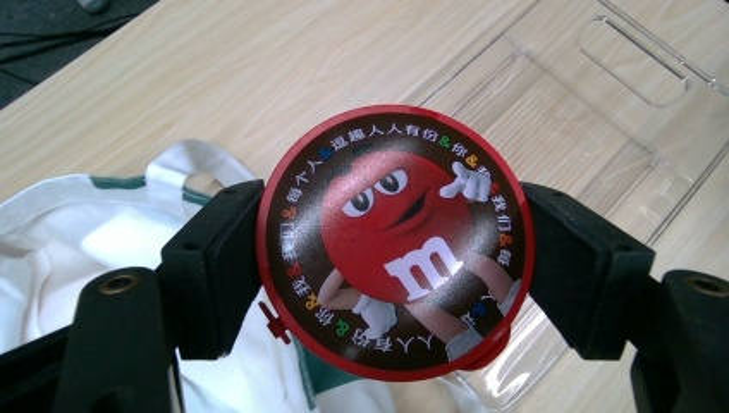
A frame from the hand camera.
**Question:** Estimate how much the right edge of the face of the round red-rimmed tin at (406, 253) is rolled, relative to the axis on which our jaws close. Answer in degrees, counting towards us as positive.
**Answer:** -2

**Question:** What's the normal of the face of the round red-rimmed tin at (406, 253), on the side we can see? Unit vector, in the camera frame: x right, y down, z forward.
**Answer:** [0.03, -0.17, -0.99]

